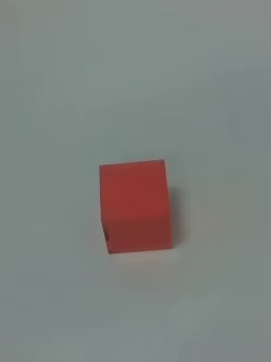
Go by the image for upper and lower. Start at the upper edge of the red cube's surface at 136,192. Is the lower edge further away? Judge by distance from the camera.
No.

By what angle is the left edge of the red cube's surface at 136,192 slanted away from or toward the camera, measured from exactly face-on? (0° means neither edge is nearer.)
Away by 3 degrees.

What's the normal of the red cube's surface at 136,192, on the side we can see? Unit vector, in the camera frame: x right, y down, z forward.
(-0.05, -0.52, -0.85)

